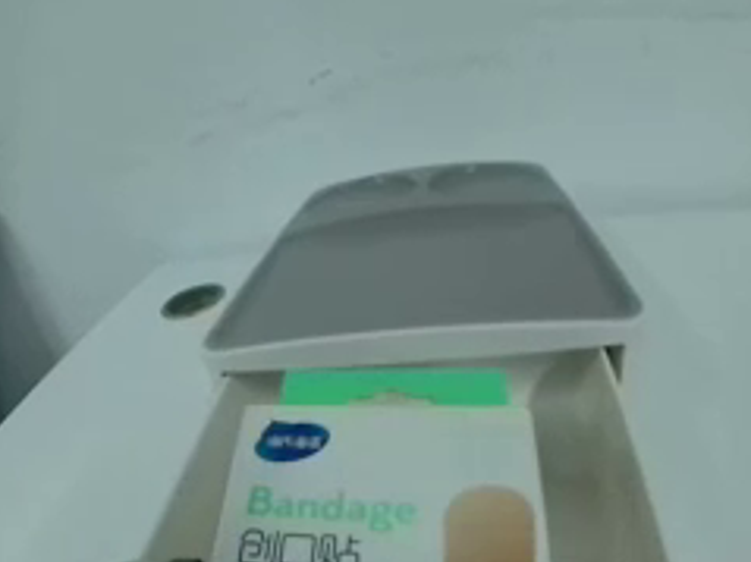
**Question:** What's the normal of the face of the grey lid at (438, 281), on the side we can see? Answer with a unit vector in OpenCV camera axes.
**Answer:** (-0.16, -0.88, -0.46)

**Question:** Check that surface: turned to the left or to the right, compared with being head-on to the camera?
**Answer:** To the left.

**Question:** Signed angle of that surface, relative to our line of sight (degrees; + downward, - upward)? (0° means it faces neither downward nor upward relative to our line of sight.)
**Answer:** -62

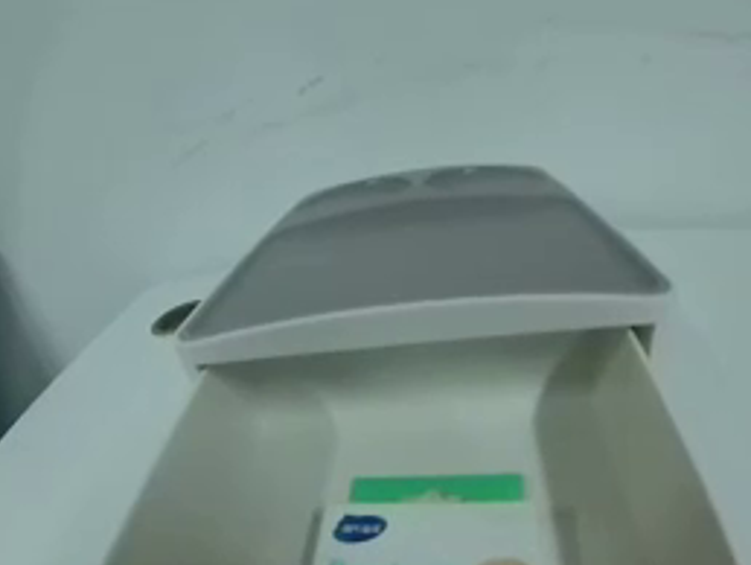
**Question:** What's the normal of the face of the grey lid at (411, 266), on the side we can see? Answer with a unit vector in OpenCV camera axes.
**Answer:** (-0.16, -0.90, -0.40)

